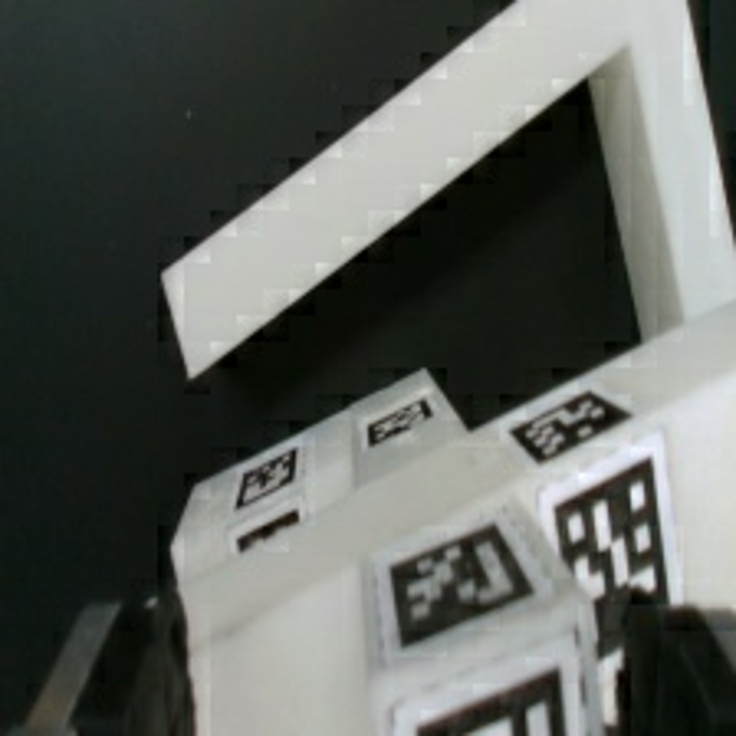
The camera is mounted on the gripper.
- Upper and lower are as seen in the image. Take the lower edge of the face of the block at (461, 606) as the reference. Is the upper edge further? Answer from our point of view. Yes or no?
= Yes
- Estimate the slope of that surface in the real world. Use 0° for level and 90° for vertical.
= 89°
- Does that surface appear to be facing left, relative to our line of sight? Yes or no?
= Yes
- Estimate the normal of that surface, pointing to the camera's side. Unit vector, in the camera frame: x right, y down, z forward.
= (-0.24, -0.96, -0.16)
